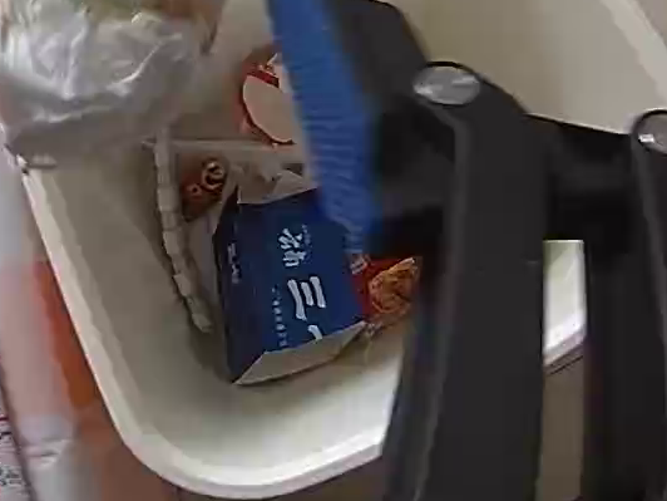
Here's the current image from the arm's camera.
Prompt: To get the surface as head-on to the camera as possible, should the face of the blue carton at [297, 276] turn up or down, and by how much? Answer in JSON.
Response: {"turn": "down", "degrees": 29}

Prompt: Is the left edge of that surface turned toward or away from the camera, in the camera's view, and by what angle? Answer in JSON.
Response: {"direction": "away", "degrees": 6}

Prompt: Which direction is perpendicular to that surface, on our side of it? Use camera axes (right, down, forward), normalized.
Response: (-0.06, -0.52, -0.85)

